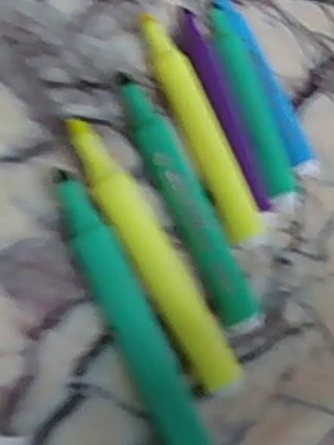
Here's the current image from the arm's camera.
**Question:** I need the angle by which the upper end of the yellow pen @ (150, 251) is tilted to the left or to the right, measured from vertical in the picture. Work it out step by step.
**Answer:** Ends: upper (72, 118); lower (228, 387)
Result: To the left by 30 deg.

